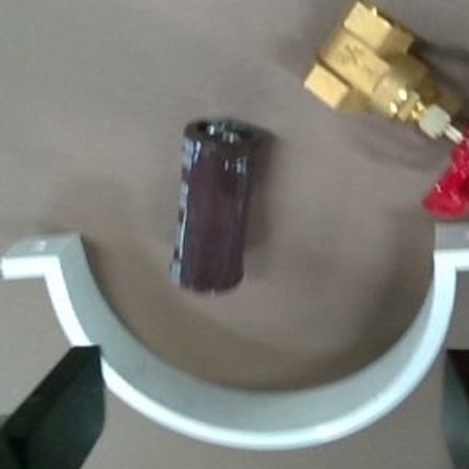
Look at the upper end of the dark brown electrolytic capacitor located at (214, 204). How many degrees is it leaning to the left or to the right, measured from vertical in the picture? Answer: Right by 6 degrees.
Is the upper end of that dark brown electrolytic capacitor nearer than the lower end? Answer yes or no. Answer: Yes.
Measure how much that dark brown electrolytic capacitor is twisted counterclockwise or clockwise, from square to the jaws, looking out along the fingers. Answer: CW by 10 degrees.
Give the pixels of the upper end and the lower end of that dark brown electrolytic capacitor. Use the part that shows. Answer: (223, 118) and (204, 291)
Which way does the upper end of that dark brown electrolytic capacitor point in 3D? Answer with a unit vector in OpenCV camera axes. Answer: (0.10, -0.89, -0.44)
